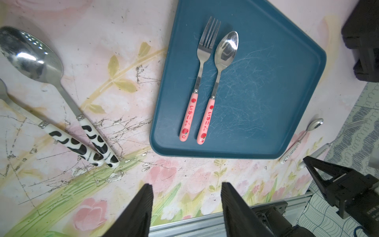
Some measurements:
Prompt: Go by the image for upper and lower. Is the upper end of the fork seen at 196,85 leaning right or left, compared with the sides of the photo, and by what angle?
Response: Right by 14°

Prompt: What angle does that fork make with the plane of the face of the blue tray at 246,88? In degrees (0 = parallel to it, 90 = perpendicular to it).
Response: 4°

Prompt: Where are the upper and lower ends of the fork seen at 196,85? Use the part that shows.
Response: 213,17 and 182,141

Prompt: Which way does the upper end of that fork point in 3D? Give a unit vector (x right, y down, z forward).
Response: x=0.25, y=-0.95, z=-0.19

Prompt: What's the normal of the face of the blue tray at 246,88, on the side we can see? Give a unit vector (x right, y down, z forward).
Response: x=0.37, y=0.35, z=-0.86

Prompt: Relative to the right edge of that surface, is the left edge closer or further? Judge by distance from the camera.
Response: Closer

